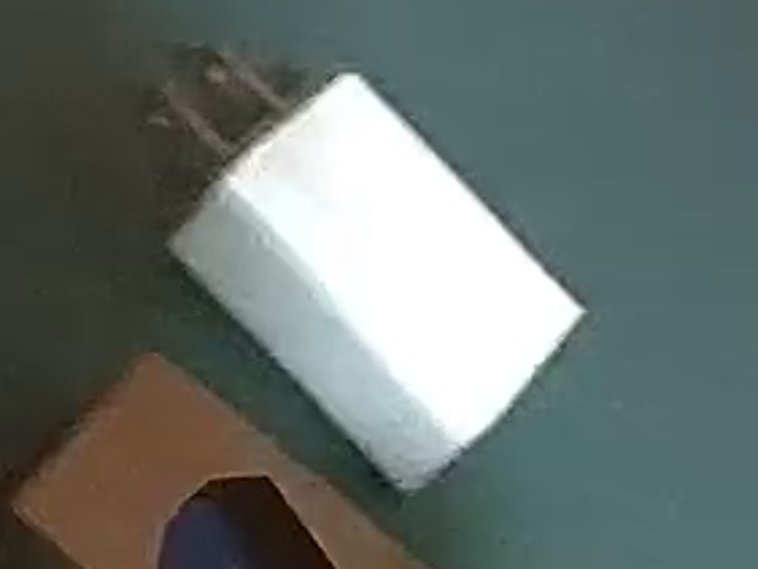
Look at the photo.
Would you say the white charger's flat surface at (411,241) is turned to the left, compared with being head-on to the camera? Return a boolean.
False

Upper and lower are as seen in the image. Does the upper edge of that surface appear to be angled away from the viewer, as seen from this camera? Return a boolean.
True

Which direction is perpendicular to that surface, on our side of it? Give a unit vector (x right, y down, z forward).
[0.48, -0.44, -0.76]

